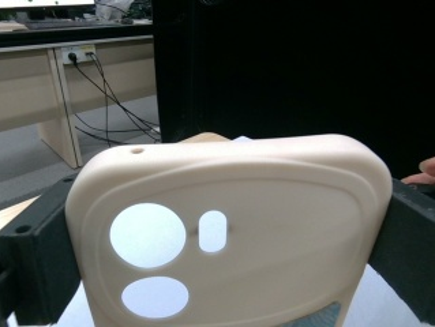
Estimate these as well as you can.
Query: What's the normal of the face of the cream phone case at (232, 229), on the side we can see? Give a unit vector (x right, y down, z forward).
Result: (0.13, 0.36, -0.93)
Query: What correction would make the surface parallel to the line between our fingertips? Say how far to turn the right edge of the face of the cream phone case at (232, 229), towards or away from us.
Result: turn it 4° towards us
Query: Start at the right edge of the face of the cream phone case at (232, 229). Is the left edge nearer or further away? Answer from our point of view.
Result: nearer
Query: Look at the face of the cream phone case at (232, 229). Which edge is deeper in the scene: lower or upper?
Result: the lower edge
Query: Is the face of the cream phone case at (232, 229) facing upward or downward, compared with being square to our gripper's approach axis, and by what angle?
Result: 3° downward
